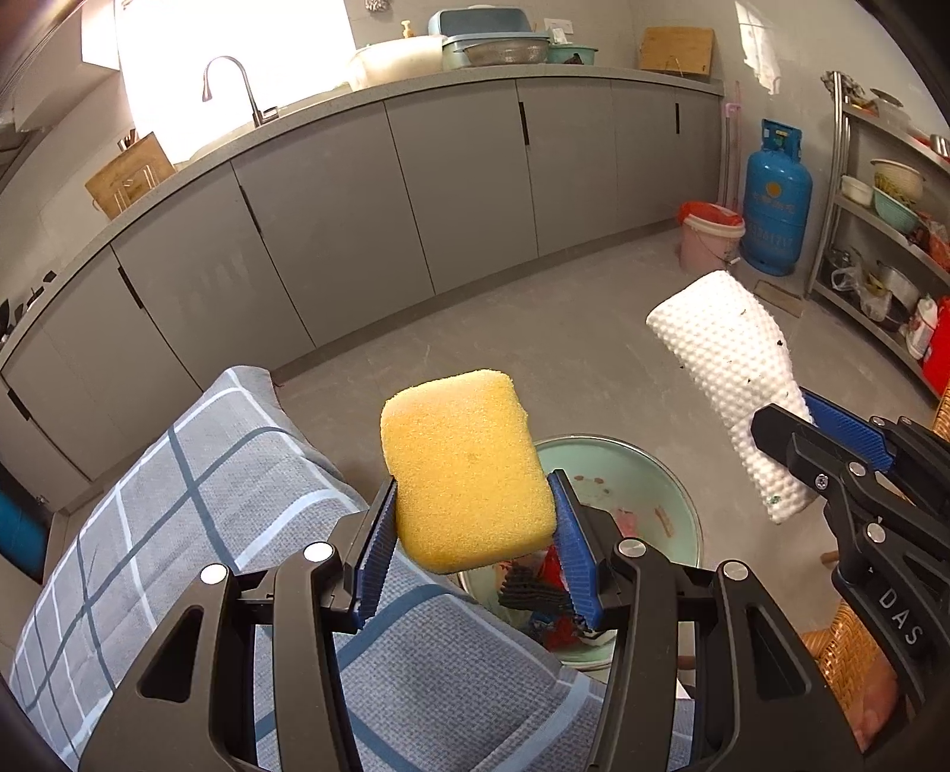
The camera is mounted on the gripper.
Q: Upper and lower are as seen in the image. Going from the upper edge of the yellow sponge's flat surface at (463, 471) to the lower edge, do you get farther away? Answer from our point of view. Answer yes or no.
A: No
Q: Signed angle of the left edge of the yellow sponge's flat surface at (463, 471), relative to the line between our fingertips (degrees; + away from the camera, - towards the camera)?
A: 4
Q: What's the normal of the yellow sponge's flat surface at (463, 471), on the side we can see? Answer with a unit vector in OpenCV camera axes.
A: x=-0.05, y=-0.58, z=-0.81
